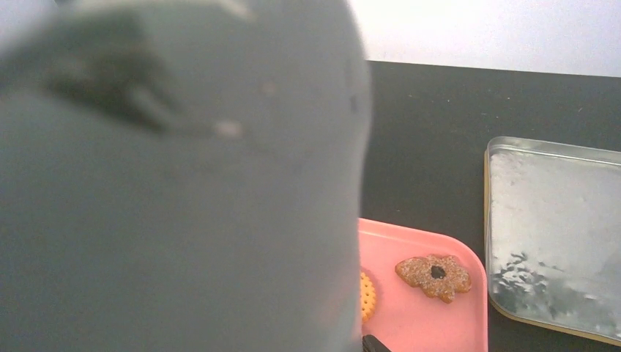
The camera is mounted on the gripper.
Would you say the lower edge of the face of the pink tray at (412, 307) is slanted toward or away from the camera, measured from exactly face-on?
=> Toward the camera
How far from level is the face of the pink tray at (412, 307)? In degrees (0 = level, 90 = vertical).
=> 3°
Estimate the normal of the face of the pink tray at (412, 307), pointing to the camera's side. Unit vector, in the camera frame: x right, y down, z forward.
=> x=-0.15, y=-0.65, z=-0.75
